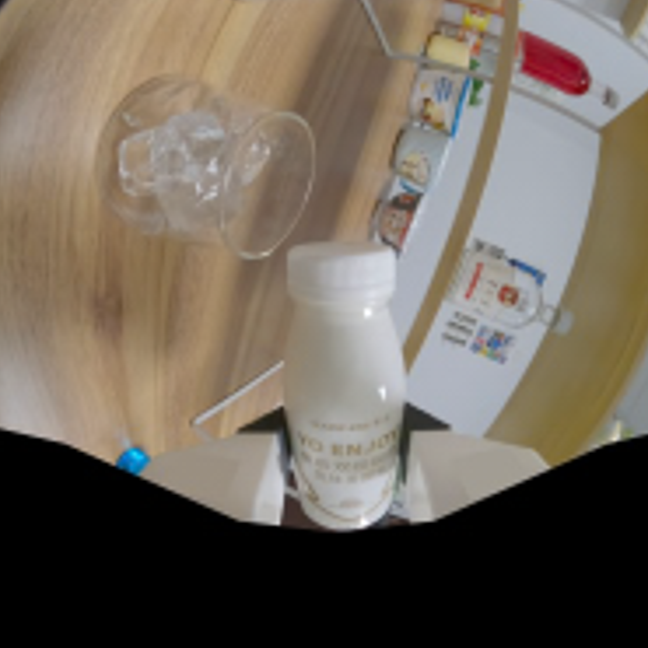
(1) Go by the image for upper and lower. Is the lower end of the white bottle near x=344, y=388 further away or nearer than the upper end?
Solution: Further away
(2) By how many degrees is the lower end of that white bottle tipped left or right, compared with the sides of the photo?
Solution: Right by 1 degree
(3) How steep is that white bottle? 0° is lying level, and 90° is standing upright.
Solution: 21 degrees
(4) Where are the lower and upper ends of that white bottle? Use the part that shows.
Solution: x=345, y=527 and x=342, y=243
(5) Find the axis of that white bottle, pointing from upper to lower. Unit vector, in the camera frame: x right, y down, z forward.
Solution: x=0.02, y=0.96, z=0.28
